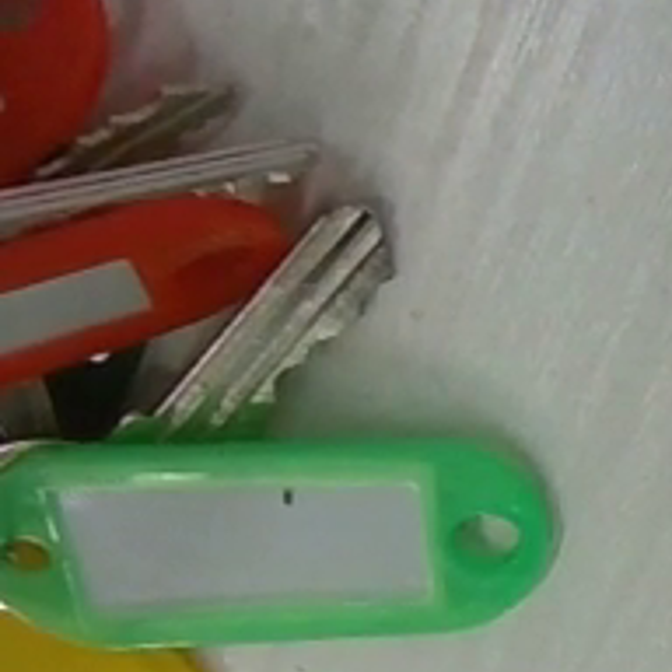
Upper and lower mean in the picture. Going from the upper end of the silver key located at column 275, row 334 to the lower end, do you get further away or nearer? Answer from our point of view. Further away.
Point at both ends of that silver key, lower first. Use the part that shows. column 163, row 452 and column 382, row 223
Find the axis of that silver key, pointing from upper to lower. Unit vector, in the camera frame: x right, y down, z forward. (-0.61, 0.71, 0.36)
